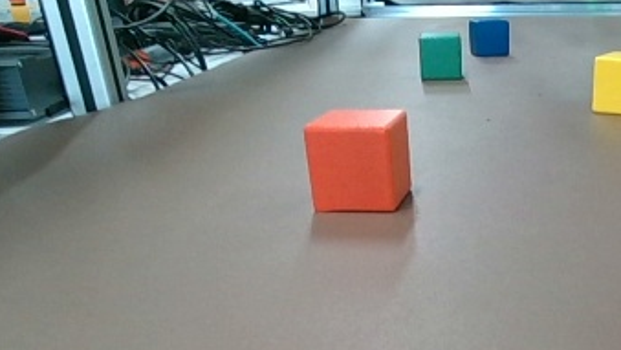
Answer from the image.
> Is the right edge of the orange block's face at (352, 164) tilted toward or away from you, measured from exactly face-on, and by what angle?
toward by 16°
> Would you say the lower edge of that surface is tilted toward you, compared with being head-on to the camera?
no
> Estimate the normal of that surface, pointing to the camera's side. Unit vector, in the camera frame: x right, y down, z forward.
(-0.32, 0.28, -0.91)
